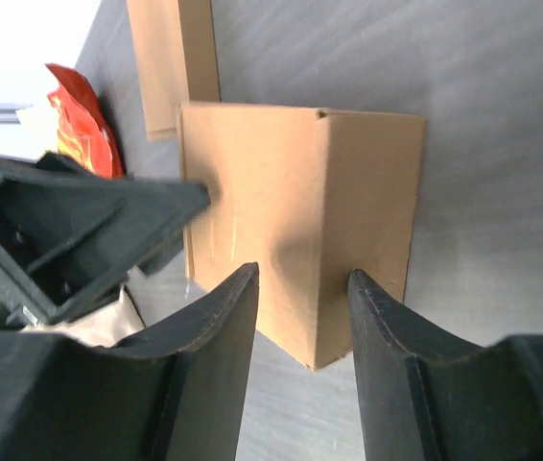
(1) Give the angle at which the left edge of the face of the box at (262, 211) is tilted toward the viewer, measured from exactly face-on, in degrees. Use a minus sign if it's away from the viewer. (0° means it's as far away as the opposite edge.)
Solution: -55
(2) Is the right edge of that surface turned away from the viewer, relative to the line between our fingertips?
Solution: no
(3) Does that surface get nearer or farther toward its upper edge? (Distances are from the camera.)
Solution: nearer
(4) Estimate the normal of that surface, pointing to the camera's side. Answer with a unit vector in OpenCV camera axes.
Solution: x=-0.79, y=0.18, z=-0.58
